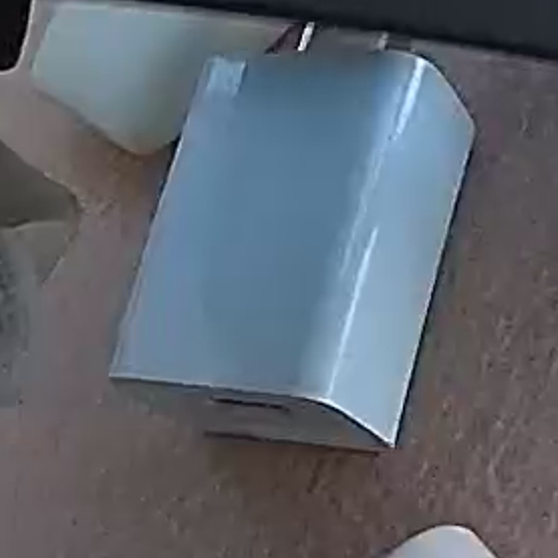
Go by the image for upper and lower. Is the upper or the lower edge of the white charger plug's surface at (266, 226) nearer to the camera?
The lower edge.
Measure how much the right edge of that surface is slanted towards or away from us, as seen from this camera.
Towards us by 31 degrees.
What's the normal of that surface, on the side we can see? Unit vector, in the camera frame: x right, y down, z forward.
(-0.46, -0.40, -0.79)
